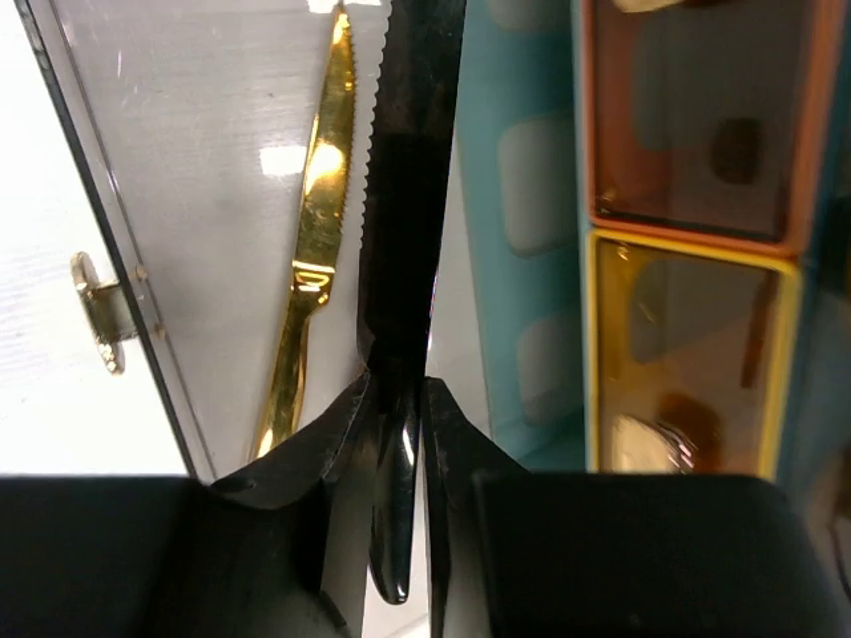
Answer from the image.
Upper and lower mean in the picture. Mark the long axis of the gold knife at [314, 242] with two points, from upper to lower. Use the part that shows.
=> [356, 7] and [278, 455]
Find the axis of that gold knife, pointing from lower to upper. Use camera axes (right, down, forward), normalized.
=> (0.22, -0.96, -0.20)
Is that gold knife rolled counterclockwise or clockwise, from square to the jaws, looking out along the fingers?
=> CW
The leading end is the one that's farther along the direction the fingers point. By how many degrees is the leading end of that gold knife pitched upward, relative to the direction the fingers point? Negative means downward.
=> 52
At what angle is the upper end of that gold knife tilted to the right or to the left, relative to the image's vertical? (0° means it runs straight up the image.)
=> 10 degrees right
